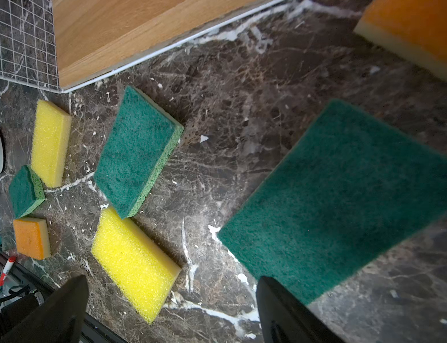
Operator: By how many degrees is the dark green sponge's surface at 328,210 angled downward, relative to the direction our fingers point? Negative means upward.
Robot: -19
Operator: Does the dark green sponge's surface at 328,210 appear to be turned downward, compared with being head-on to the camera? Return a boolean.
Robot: True
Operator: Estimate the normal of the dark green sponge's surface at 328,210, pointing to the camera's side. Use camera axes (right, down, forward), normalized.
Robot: x=-0.31, y=0.09, z=-0.95
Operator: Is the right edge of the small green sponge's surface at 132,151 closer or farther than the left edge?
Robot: Closer
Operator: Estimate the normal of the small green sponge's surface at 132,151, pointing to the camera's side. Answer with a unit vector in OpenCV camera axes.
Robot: x=-0.32, y=0.09, z=-0.94
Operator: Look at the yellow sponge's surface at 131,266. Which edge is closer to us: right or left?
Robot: Right
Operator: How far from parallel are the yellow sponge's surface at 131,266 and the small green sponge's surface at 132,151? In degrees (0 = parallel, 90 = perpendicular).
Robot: 2°
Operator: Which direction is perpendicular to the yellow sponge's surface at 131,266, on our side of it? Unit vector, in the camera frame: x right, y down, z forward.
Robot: x=-0.32, y=0.07, z=-0.95
